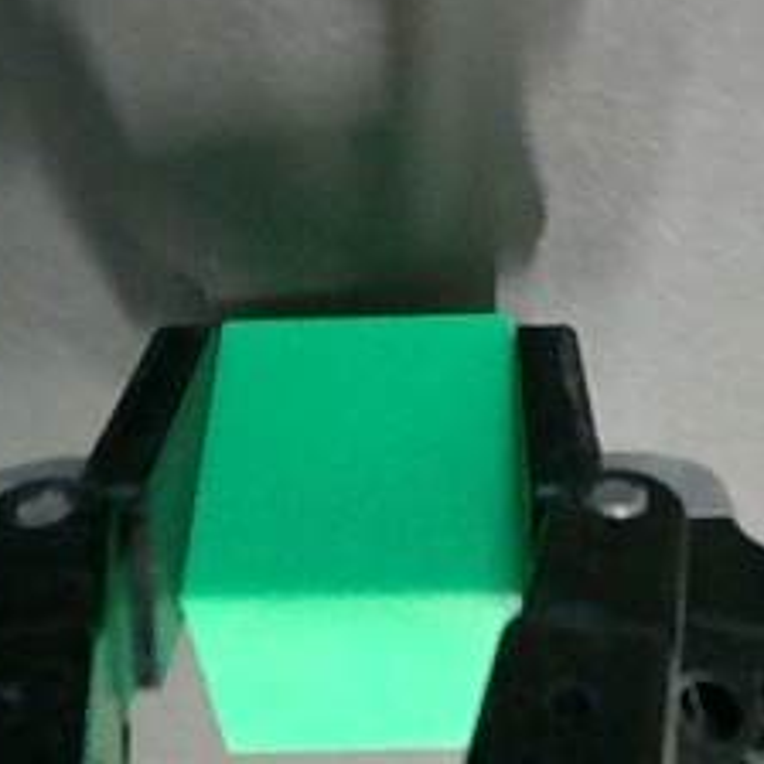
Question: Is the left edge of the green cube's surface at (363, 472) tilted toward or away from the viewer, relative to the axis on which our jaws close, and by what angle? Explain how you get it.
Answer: Normal (right, down, forward): [-0.03, -0.53, -0.85]
Line between the fingertips: [1.00, -0.01, -0.06]
Result: 2° toward the viewer

